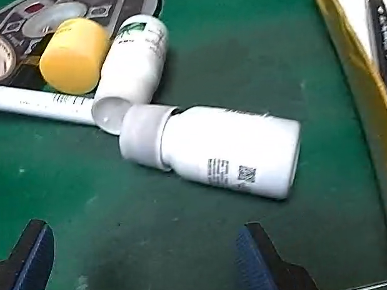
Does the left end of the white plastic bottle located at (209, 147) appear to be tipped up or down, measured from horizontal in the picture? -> Up.
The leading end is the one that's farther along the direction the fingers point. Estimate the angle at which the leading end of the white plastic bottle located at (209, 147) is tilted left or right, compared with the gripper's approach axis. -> 57 degrees left.
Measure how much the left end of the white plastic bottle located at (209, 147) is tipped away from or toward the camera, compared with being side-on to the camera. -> 22 degrees away from the camera.
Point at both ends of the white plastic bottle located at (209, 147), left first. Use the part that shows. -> (120, 131) and (297, 162)
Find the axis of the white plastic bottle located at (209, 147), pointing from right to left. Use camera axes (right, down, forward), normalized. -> (-0.90, -0.16, 0.40)
